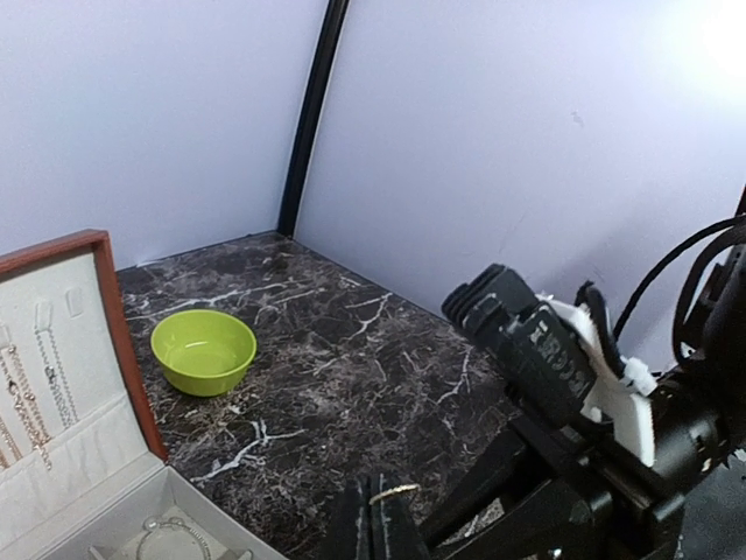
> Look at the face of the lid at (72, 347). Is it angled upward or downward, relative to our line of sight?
Down
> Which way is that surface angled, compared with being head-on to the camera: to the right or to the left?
Right
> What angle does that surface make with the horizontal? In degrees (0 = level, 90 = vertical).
76 deg
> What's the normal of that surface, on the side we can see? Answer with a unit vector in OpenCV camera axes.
x=0.90, y=0.18, z=-0.39
